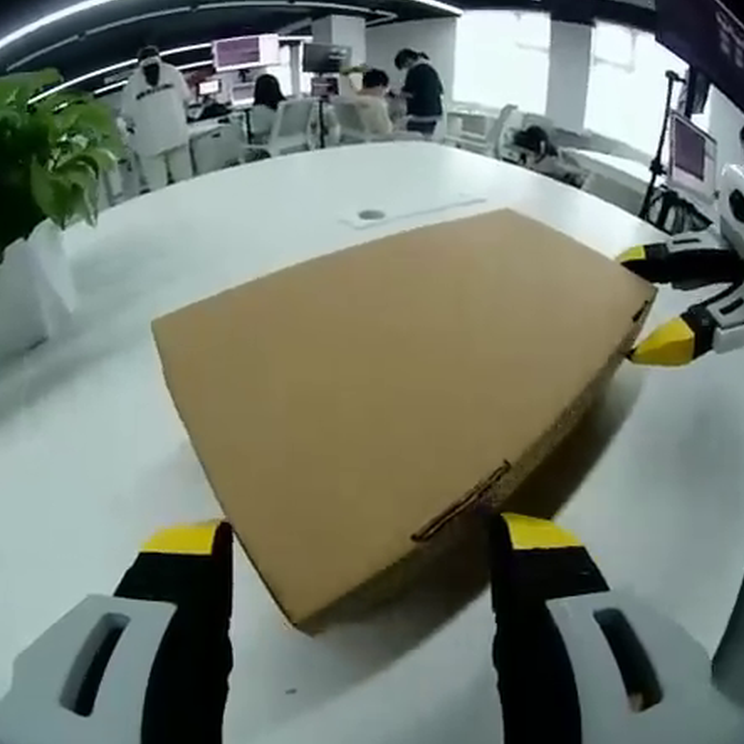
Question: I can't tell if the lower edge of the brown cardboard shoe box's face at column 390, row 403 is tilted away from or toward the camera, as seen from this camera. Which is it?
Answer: toward

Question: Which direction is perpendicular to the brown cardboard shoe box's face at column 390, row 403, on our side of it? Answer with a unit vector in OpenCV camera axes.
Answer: [0.02, -0.69, -0.72]

